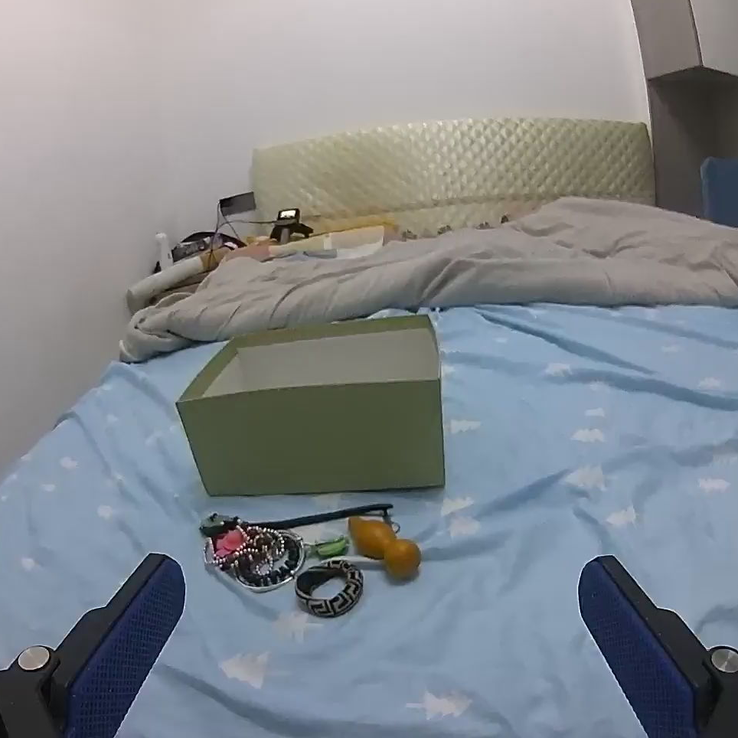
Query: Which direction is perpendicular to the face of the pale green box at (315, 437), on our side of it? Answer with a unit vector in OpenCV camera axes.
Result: (-0.09, 0.37, -0.93)
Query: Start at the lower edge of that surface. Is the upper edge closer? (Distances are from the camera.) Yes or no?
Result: yes
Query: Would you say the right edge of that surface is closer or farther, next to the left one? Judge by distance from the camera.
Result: closer
